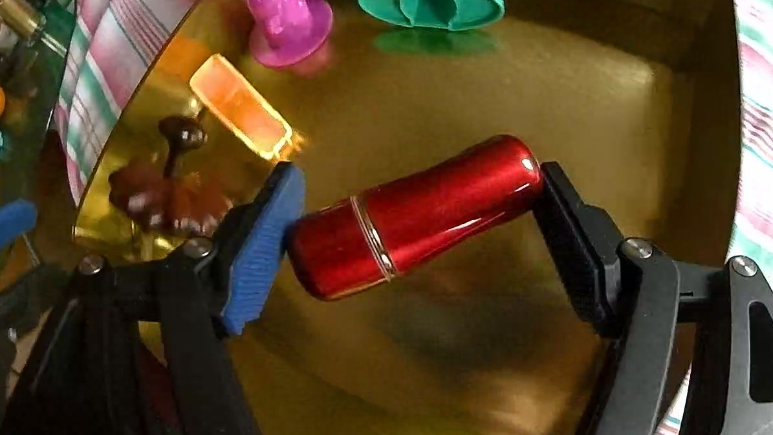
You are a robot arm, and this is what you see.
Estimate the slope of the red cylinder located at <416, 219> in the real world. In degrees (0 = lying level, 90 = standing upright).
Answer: 9 deg
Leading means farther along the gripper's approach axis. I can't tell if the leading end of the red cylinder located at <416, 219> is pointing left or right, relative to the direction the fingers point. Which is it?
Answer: right
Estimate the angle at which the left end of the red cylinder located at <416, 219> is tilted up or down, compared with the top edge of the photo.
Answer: down by 25 deg
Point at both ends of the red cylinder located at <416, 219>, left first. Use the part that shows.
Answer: <294, 269> and <534, 158>
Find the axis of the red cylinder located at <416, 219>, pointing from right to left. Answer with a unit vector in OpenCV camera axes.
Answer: (-0.91, 0.42, -0.01)
